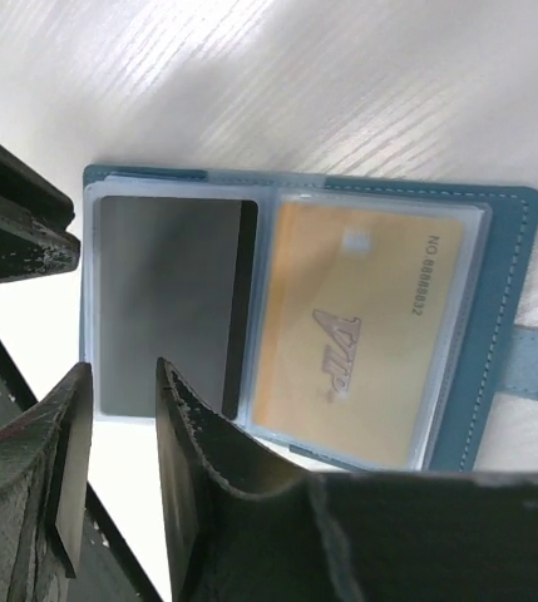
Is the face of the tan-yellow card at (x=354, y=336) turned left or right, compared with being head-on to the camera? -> left
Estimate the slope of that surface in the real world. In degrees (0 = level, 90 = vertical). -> 2 degrees
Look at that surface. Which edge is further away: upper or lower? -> the lower edge
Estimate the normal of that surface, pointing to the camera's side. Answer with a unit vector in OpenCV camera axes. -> [-0.28, 0.21, -0.93]
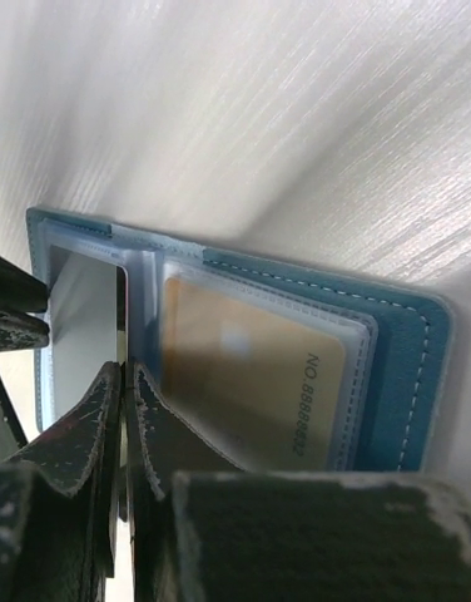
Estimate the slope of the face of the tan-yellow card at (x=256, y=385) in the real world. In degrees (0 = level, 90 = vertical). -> 3 degrees
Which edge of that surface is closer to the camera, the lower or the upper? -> the upper edge
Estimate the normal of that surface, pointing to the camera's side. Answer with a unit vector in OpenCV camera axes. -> [-0.63, 0.15, -0.76]
